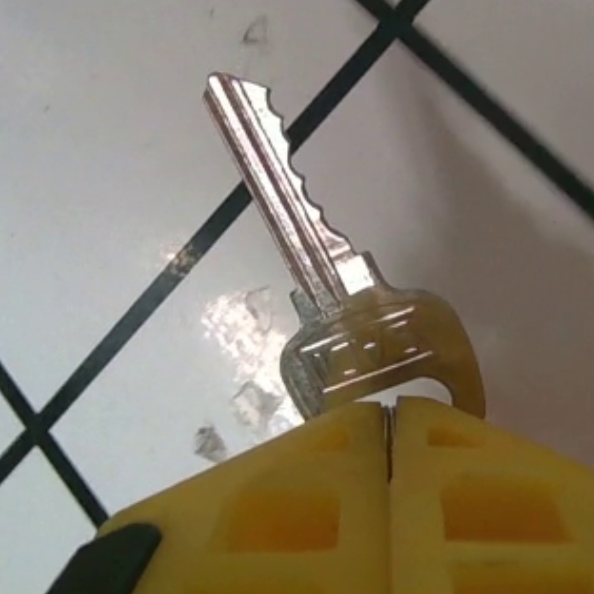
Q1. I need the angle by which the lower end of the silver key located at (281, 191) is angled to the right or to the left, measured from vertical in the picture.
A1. To the right by 27 degrees.

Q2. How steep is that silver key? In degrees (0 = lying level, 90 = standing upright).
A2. 7 degrees.

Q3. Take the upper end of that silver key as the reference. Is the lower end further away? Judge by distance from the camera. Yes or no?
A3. No.

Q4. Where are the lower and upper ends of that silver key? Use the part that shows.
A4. (342, 311) and (220, 70)

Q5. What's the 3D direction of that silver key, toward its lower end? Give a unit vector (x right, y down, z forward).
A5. (0.43, 0.87, -0.24)

